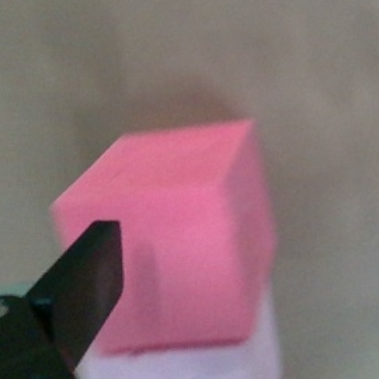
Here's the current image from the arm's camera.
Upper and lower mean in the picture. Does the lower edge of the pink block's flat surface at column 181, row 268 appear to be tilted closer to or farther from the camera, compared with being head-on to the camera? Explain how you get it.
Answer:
Normal (right, down, forward): x=-0.24, y=0.40, z=-0.89
Result: farther
